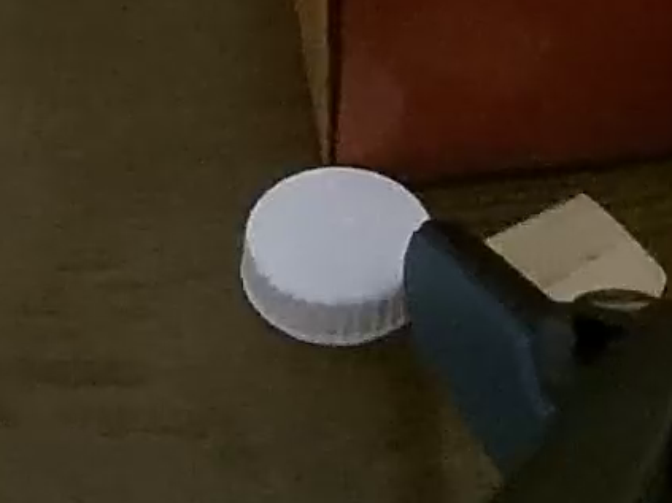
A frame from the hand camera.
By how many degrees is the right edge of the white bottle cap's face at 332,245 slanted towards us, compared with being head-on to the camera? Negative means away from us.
-3

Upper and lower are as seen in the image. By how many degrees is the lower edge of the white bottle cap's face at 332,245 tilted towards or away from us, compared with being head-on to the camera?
38 degrees towards

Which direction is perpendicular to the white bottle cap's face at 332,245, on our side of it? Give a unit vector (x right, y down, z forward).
(0.04, -0.61, -0.79)

